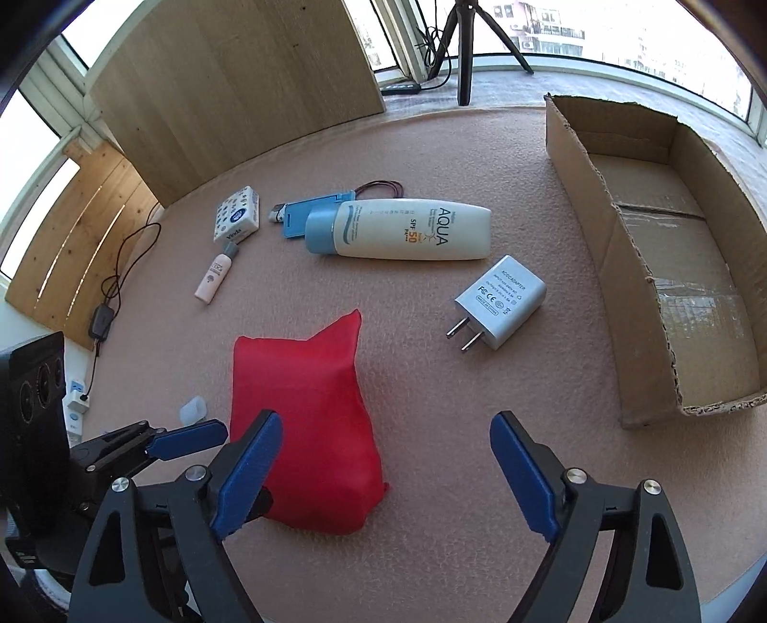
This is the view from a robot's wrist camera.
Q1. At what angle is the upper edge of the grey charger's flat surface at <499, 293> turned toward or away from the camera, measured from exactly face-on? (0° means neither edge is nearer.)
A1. away by 30°

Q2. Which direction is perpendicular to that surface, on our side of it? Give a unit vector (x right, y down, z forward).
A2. x=-0.31, y=-0.45, z=-0.84

